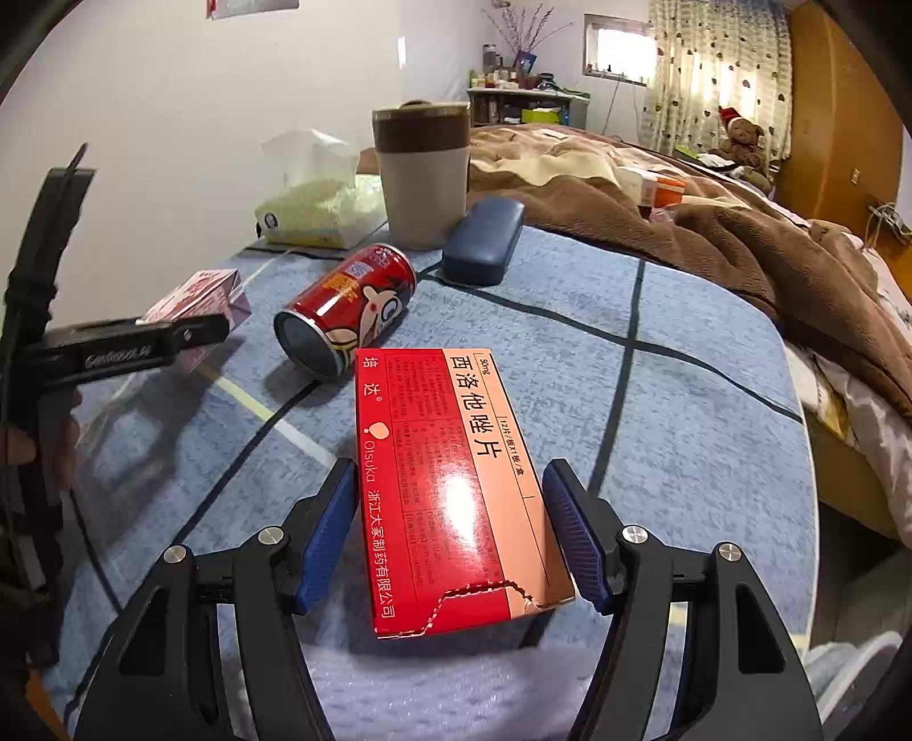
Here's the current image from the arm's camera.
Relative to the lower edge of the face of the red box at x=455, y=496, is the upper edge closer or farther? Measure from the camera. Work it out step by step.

Normal (right, down, forward): (0.16, -0.71, -0.69)
Result: Farther

